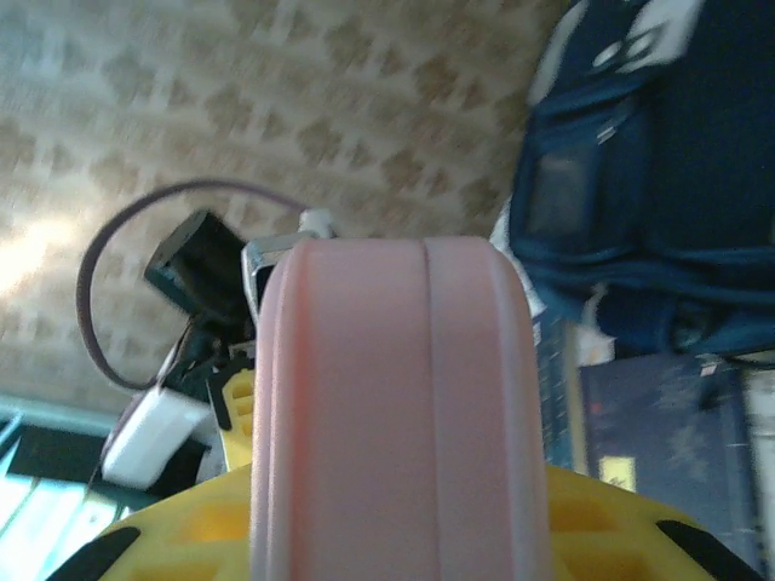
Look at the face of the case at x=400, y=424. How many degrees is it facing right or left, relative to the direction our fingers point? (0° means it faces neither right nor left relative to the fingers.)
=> Right by 4°
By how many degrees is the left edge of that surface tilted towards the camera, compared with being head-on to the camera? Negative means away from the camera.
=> 4
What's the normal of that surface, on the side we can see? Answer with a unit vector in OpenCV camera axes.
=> [0.05, -0.25, -0.97]
